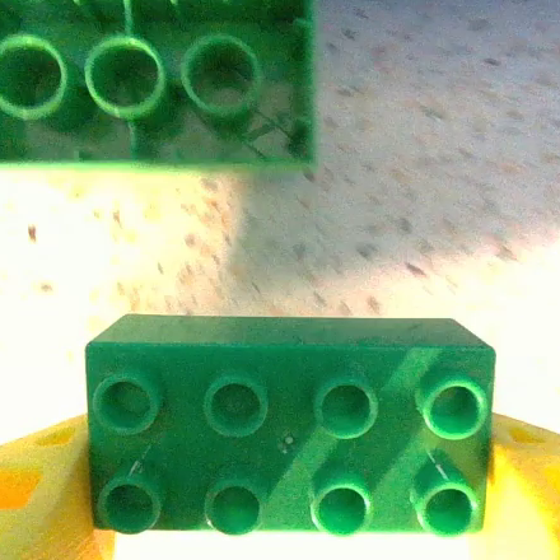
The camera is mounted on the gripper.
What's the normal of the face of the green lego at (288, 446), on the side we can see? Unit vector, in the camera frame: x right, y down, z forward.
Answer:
(-0.02, 0.15, -0.99)
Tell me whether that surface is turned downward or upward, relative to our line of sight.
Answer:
Down.
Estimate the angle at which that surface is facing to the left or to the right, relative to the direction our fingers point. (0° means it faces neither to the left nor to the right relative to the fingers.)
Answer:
0°.
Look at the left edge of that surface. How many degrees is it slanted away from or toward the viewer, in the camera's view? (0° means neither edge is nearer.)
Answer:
0°.
